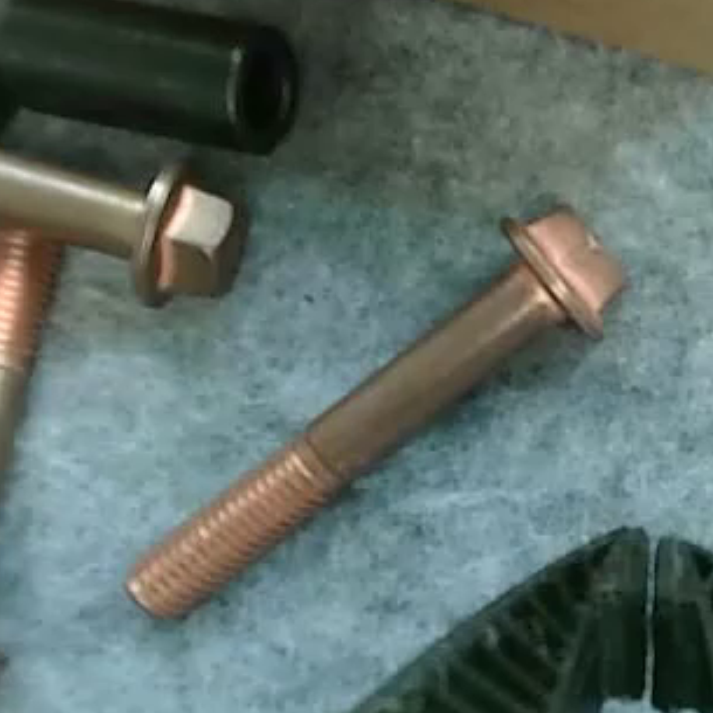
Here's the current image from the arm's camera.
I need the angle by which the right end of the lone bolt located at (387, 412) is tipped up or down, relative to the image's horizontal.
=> 37° up.
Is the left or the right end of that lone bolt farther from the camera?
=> Left.
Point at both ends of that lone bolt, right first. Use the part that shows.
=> (603, 246) and (136, 604)
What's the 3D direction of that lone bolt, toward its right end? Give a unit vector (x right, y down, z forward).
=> x=0.76, y=-0.62, z=-0.20
